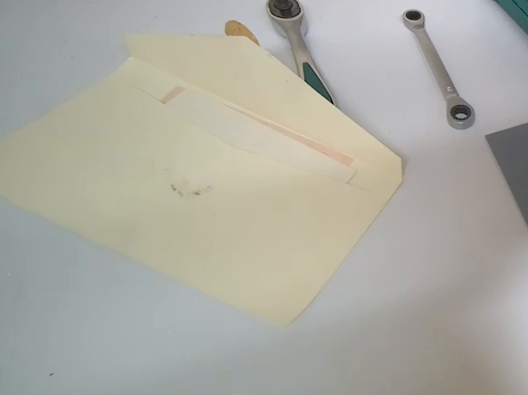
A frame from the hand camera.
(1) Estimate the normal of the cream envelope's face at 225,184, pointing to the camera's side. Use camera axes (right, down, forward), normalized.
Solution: x=-0.37, y=-0.52, z=-0.77
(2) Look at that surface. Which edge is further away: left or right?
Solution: left
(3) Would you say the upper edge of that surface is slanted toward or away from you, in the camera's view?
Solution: away
